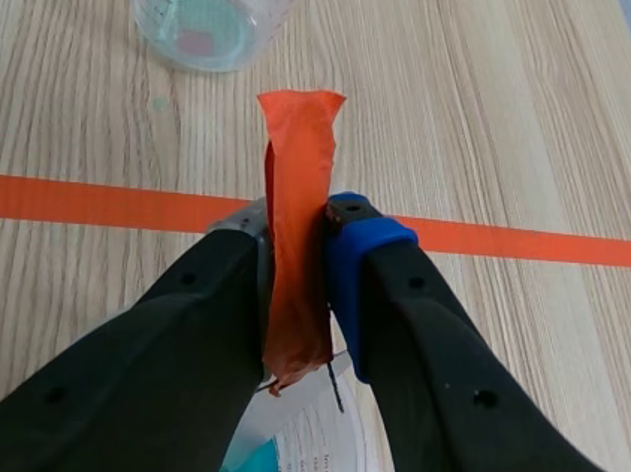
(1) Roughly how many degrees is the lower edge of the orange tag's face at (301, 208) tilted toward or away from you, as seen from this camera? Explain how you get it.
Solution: Normal (right, down, forward): [0.71, 0.12, -0.69]
Result: 7° away from me
